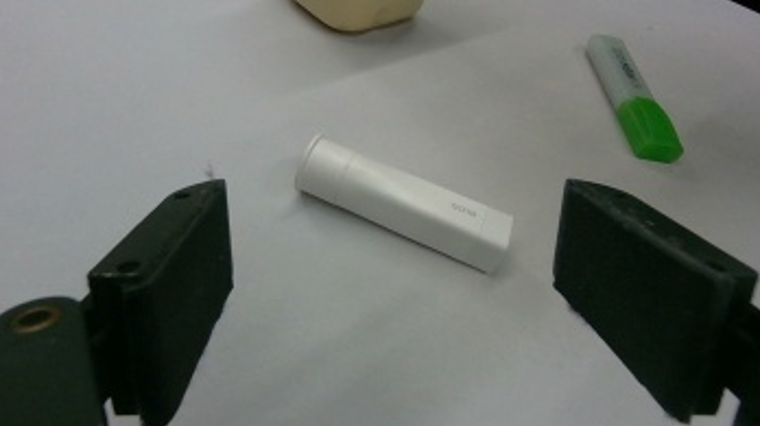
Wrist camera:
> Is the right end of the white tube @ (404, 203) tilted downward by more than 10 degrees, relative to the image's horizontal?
yep
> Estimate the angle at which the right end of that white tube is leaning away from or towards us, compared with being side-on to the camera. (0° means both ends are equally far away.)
0 degrees
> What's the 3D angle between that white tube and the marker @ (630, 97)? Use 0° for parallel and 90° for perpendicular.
74 degrees
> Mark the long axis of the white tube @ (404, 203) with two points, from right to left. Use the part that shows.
(509, 250) and (303, 159)
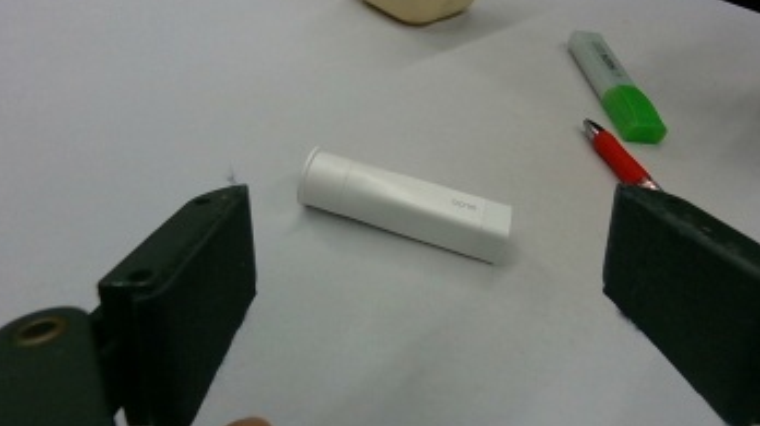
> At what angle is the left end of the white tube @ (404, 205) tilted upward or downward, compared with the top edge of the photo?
17 degrees up
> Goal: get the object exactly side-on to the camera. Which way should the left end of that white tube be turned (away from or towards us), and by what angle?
turn it 3 degrees towards us
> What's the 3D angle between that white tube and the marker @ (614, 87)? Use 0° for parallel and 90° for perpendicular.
73 degrees
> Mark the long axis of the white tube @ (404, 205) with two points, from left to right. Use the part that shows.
(302, 174) and (507, 237)
